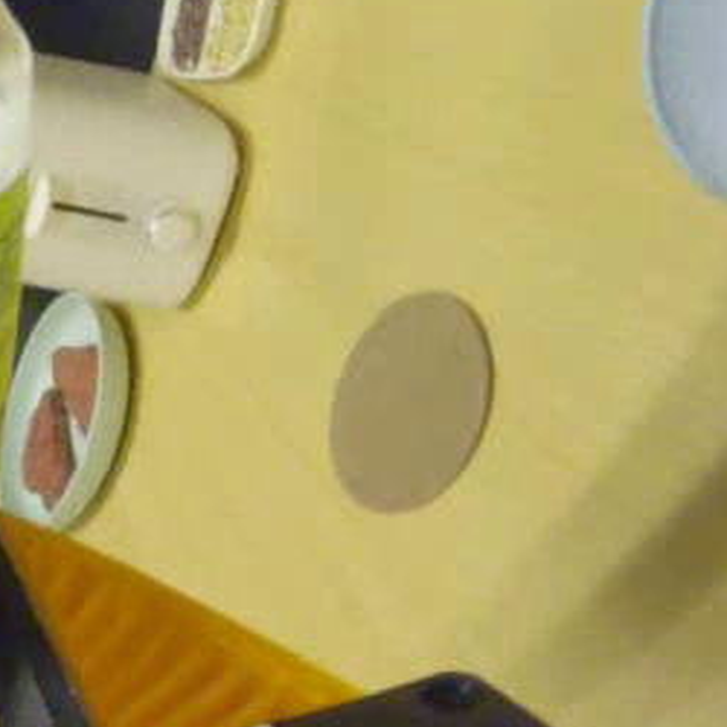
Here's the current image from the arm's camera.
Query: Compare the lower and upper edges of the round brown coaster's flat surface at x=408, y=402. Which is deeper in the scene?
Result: upper
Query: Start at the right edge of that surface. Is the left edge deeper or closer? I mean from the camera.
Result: deeper
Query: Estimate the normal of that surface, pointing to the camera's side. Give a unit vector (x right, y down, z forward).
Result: x=-0.80, y=-0.18, z=-0.57
